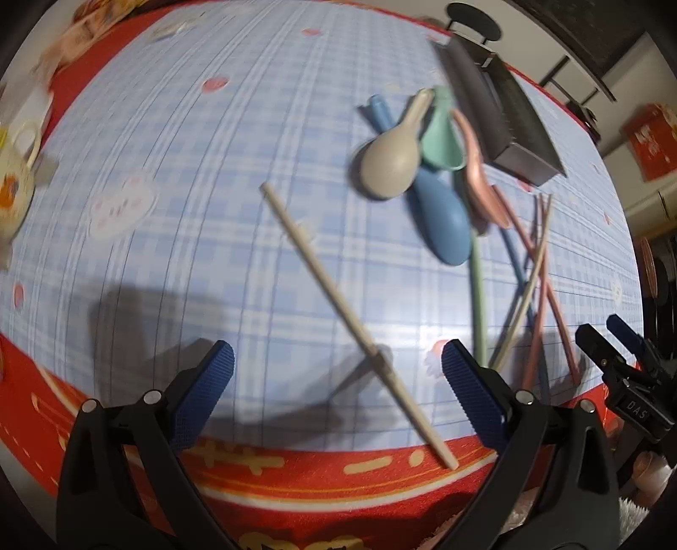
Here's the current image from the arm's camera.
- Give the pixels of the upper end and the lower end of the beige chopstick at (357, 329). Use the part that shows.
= (263, 183) and (454, 469)
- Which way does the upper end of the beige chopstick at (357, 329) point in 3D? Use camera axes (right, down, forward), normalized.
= [-0.55, -0.83, 0.11]
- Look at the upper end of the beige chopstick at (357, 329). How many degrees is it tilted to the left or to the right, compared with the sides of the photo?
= Left by 34 deg.
